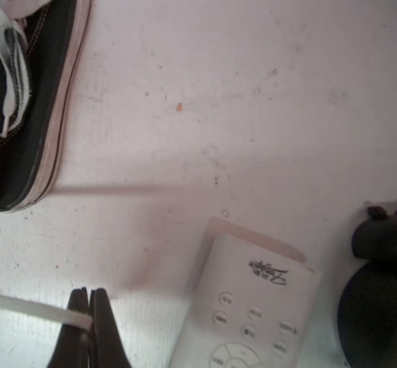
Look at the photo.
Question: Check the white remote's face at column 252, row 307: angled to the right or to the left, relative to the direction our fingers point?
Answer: Left.

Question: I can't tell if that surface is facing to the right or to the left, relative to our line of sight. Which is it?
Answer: Right.

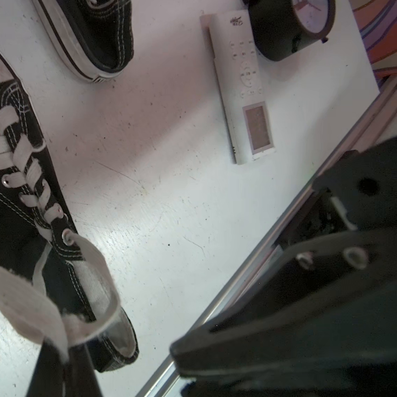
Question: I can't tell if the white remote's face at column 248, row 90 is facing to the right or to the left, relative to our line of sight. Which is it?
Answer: Right.

